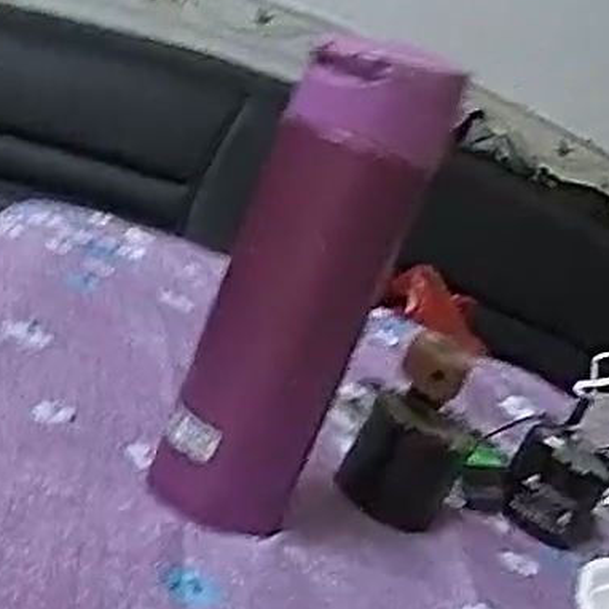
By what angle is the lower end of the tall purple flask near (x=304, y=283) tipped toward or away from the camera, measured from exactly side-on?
8 degrees away

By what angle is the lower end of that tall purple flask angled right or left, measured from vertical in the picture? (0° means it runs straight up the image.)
22 degrees left

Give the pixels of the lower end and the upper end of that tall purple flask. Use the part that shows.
(x=205, y=528) and (x=400, y=42)

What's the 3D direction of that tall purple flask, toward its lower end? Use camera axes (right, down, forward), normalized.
x=-0.37, y=0.92, z=0.14

